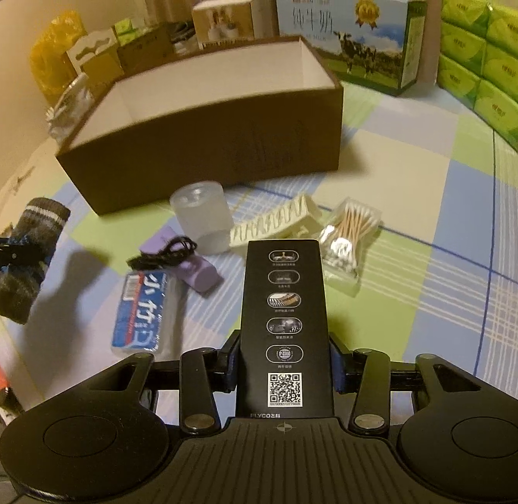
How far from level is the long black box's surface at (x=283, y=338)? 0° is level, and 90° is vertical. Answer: 11 degrees
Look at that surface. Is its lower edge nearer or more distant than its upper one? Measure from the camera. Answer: nearer
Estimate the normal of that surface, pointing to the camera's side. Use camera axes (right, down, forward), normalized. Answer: [-0.10, -0.70, -0.71]
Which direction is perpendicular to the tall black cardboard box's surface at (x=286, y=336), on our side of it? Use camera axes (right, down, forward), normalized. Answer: [-0.10, -0.70, -0.71]
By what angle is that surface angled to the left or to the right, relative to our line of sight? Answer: left by 2 degrees
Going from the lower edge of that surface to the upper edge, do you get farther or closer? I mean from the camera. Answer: farther
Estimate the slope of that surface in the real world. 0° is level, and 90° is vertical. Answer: 11 degrees
